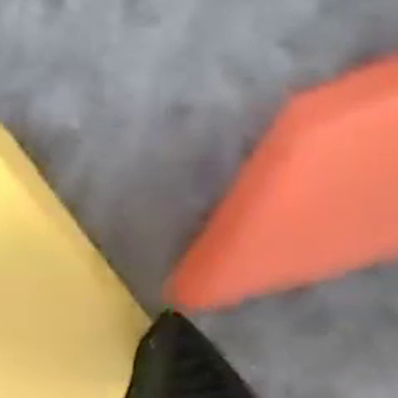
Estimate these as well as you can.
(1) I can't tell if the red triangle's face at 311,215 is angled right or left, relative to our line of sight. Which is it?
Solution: Right
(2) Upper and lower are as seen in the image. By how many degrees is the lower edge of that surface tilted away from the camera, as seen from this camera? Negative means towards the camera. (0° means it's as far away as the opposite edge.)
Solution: 39
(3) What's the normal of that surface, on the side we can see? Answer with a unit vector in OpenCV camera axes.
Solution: (0.10, 0.61, -0.79)
